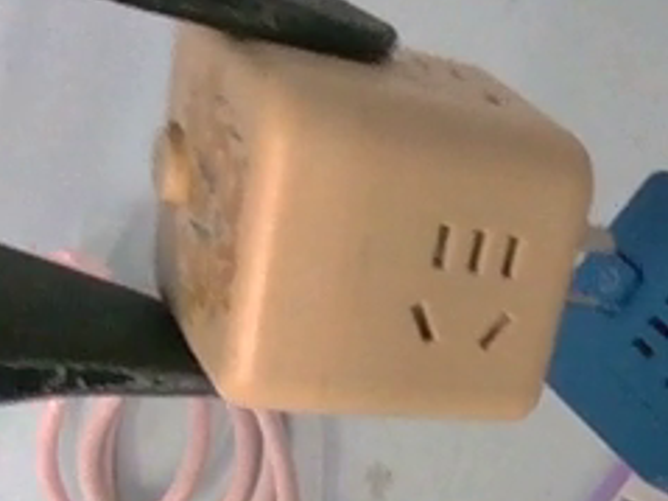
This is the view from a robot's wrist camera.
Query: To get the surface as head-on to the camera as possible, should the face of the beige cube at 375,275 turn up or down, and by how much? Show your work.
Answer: Normal (right, down, forward): [0.26, 0.34, -0.90]
Result: turn it up by 22 degrees
